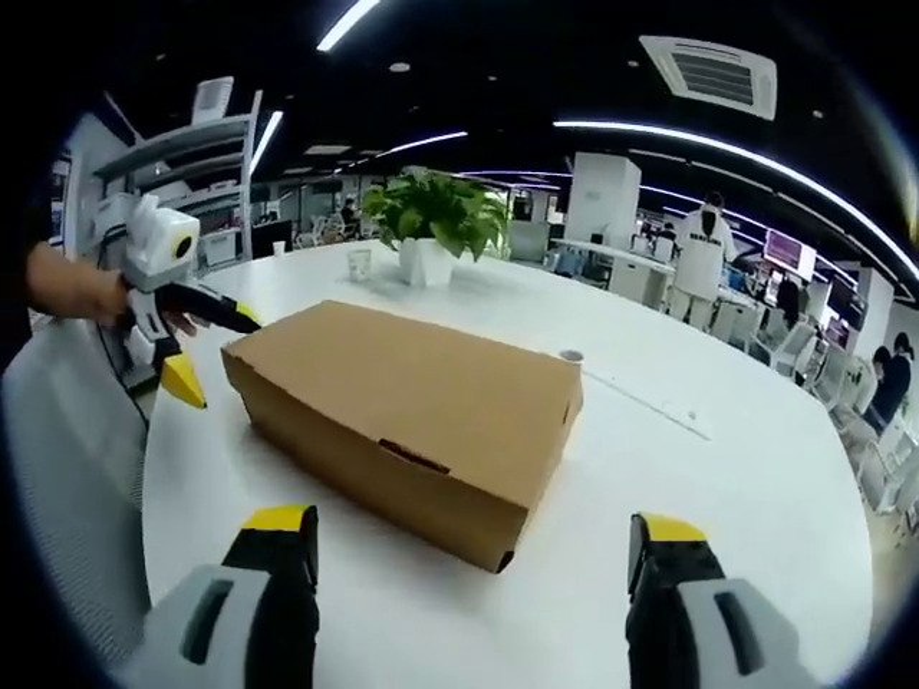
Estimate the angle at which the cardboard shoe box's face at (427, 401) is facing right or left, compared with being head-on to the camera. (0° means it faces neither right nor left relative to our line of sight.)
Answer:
0°
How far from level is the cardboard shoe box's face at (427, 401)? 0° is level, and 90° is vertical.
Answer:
0°
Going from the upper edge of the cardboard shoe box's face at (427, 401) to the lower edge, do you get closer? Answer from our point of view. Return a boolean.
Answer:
true
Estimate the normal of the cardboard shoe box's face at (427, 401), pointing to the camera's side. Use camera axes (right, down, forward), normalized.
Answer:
(0.07, -0.90, -0.43)
